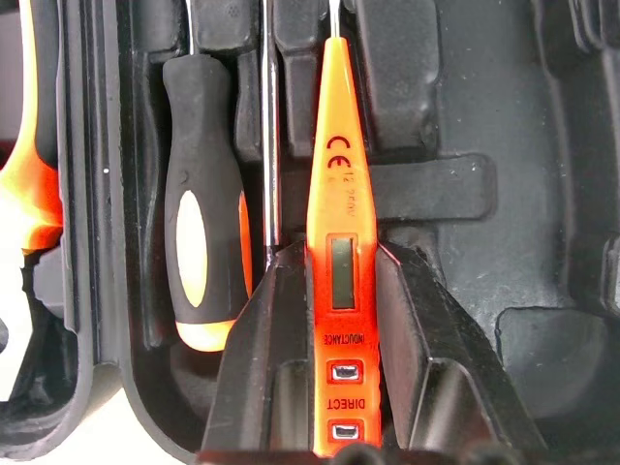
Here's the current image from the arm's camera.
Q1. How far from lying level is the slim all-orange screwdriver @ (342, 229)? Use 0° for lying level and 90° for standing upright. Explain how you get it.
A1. Ends: lower (348, 456); upper (335, 0)
Axis, upper to lower (right, down, forward): x=0.02, y=1.00, z=-0.09
Up: x=-0.11, y=0.01, z=-0.99
Result: 5 degrees

